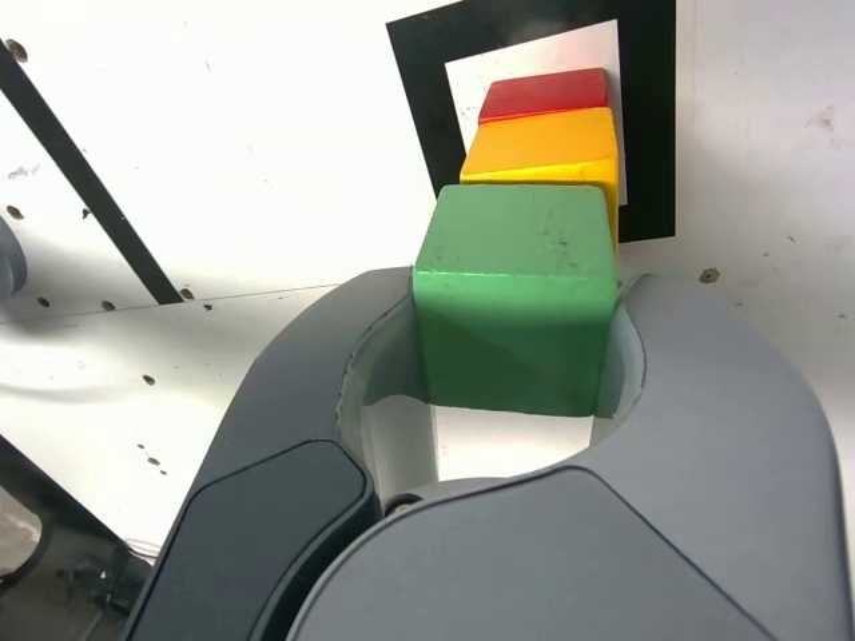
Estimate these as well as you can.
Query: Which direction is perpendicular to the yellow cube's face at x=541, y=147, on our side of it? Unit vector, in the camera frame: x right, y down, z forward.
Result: [-0.18, -0.78, -0.59]
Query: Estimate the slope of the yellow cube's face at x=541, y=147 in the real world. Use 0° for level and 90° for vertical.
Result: 89 deg
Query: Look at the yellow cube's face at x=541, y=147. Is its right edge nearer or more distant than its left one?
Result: nearer
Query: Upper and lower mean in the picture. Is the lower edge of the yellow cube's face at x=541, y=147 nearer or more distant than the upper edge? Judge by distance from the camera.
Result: nearer
